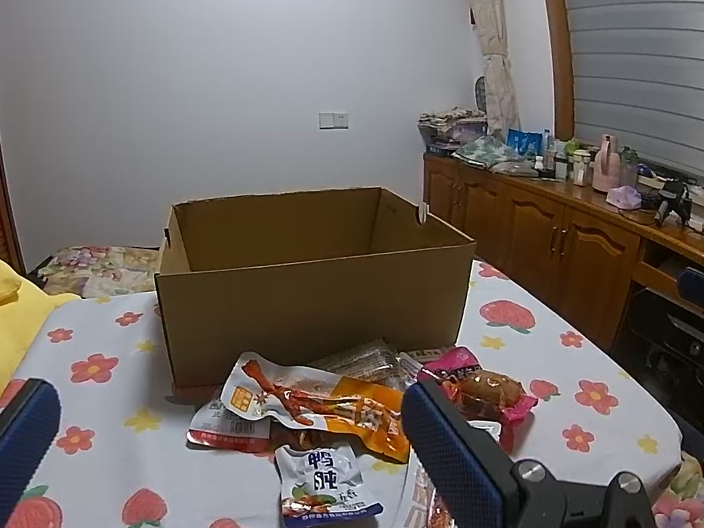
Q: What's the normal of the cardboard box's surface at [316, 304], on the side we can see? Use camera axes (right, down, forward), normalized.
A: (0.34, 0.42, -0.84)
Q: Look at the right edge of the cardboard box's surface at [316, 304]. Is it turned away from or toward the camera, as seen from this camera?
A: away from the camera
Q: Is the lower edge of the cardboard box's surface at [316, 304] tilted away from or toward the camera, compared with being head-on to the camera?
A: away from the camera
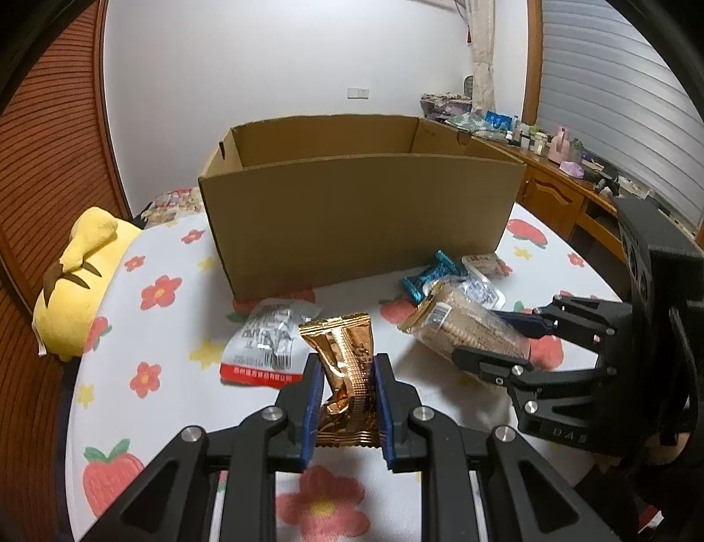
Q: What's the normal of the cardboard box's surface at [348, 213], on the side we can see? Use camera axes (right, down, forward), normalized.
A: (0.31, 0.65, -0.70)
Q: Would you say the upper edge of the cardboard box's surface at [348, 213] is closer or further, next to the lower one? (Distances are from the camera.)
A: closer
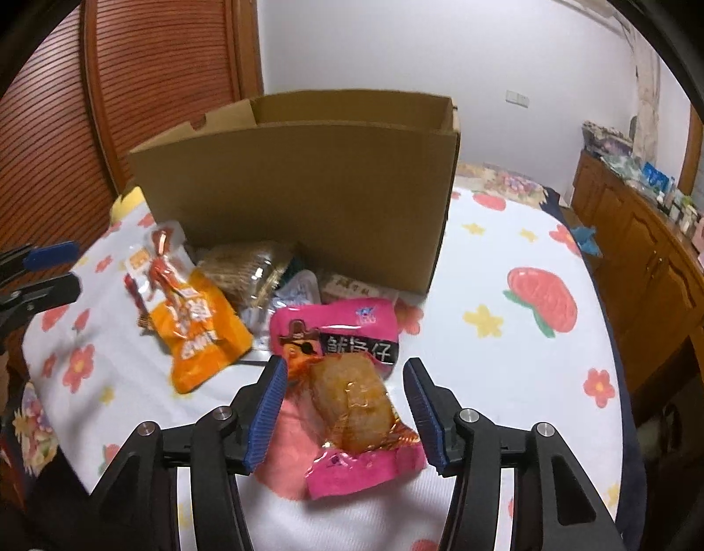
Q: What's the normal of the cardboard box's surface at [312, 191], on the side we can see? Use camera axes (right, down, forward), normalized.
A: (-0.31, 0.69, -0.65)
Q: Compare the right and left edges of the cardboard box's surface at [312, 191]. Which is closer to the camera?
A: the right edge
